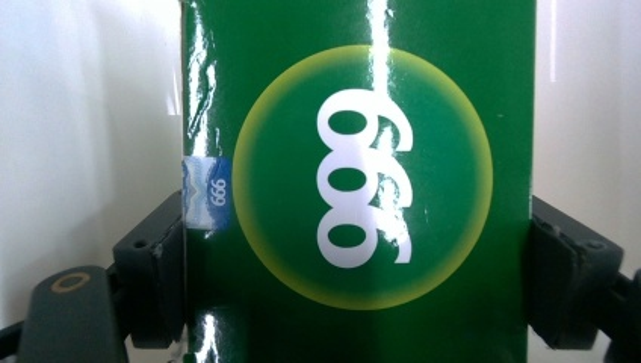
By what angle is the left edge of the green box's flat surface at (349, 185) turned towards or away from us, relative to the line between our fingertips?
0°
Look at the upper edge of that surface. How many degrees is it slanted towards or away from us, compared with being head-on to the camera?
3° towards
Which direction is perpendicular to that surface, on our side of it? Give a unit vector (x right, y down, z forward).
(0.01, 0.05, -1.00)
